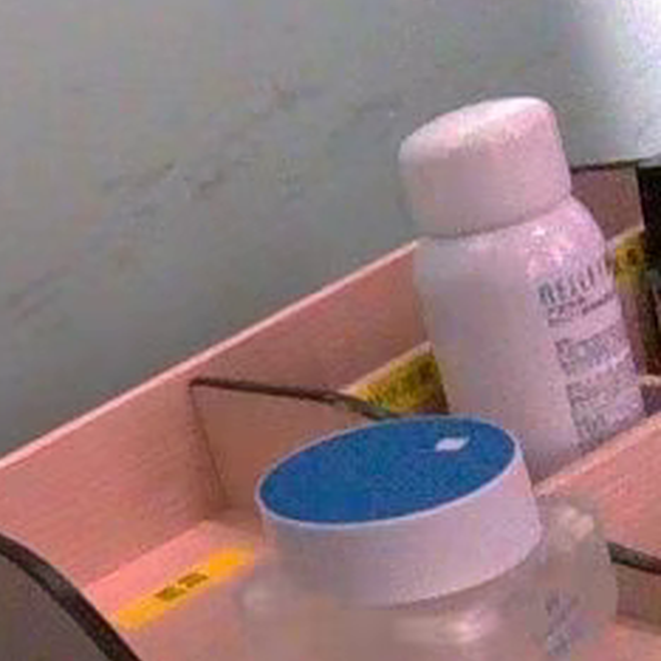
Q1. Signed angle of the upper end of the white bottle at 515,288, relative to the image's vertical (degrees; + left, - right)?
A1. 17

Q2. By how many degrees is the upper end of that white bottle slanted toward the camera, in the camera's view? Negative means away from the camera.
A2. 13

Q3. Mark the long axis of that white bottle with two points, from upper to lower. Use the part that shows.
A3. 460,110 and 570,471

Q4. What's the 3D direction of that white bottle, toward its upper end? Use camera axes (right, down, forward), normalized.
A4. (-0.29, -0.93, -0.21)

